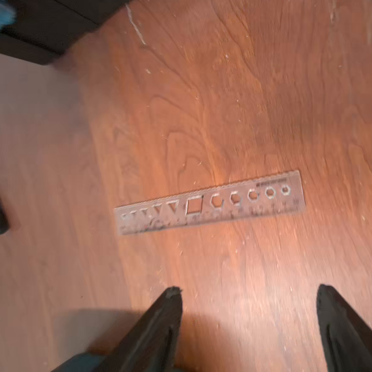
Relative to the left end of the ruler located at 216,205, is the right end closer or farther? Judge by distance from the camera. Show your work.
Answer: Ends: right 302,189; left 115,223
Axis, left to right (right, down, forward): [0.78, -0.17, -0.60]
Result: closer
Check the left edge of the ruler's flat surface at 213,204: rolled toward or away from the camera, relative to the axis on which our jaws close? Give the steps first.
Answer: Normal (right, down, forward): [-0.59, 0.10, -0.80]
Line between the fingertips: [0.95, 0.01, -0.30]
Result: away
